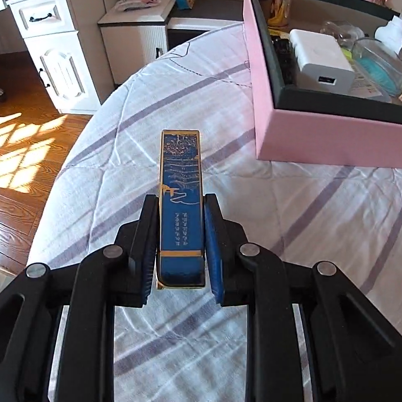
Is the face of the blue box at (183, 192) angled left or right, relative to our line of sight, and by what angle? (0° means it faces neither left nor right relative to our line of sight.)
right by 2 degrees
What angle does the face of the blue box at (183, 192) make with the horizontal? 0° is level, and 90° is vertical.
3 degrees
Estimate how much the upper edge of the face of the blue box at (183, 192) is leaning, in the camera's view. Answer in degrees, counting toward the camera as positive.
-29
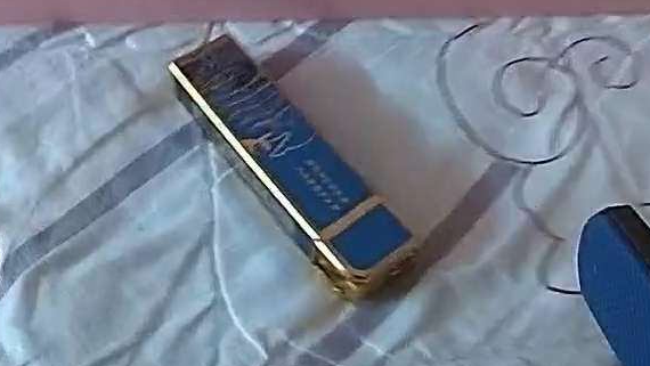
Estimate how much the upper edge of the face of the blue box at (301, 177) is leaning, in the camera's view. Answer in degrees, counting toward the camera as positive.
-25
